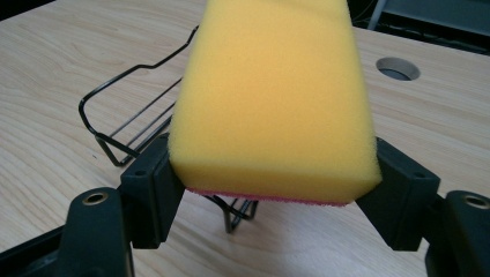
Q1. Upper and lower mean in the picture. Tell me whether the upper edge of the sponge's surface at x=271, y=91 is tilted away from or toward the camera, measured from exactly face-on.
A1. Away from the camera

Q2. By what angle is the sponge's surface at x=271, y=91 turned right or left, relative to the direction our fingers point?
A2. Right by 3 degrees

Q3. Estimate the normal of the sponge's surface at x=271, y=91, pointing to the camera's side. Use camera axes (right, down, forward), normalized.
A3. x=0.05, y=-0.44, z=-0.90

